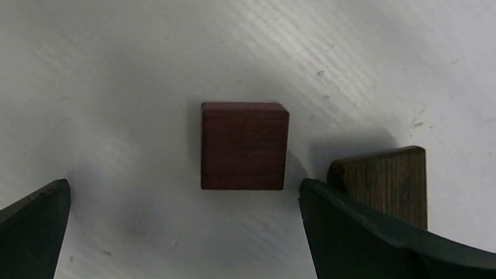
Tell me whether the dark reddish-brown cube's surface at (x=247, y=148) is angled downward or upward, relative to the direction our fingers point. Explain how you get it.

Normal (right, down, forward): [0.15, 0.29, -0.95]
Fingers: [-0.09, -0.78, 0.62]
Result: up

